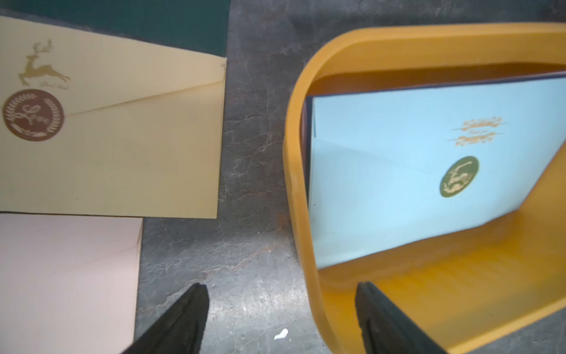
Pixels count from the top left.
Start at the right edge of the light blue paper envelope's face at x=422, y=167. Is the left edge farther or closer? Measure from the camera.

Closer.

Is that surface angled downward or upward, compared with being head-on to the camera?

Down.

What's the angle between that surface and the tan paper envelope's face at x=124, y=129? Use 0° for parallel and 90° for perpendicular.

23°.

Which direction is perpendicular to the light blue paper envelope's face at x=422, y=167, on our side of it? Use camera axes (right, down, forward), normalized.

[0.28, 0.39, -0.88]

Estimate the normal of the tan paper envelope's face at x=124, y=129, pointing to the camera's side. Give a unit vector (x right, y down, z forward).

[0.22, 0.00, -0.98]

